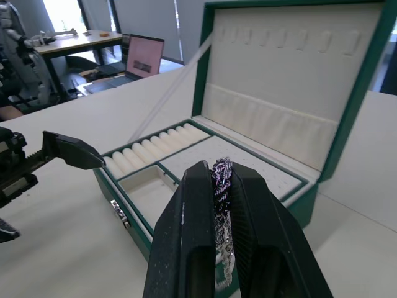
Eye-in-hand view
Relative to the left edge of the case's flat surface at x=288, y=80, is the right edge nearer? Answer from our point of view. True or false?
true
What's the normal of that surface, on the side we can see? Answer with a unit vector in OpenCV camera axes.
(-0.79, 0.12, -0.60)
